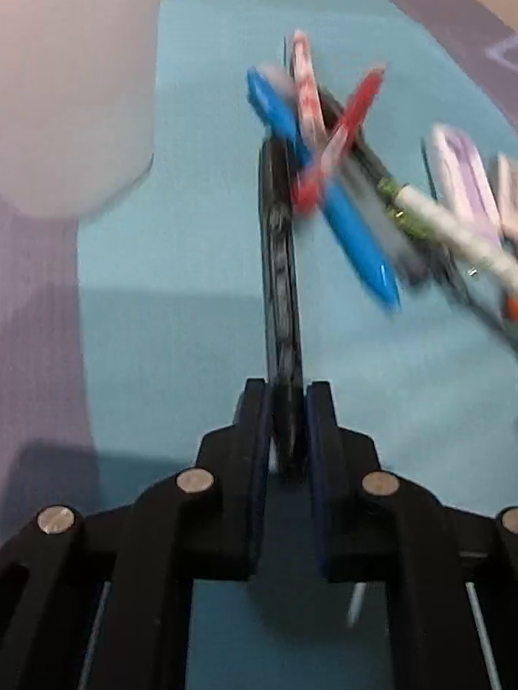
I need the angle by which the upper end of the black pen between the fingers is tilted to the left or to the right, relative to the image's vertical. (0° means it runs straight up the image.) left by 4 degrees
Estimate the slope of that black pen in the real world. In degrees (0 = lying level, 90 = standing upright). 2 degrees
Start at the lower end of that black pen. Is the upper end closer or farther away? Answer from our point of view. farther away
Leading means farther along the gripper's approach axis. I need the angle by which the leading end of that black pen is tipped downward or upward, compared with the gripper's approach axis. up by 43 degrees
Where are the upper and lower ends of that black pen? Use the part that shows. (271, 136) and (293, 478)
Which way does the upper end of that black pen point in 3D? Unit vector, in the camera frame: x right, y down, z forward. [-0.03, -0.92, 0.40]
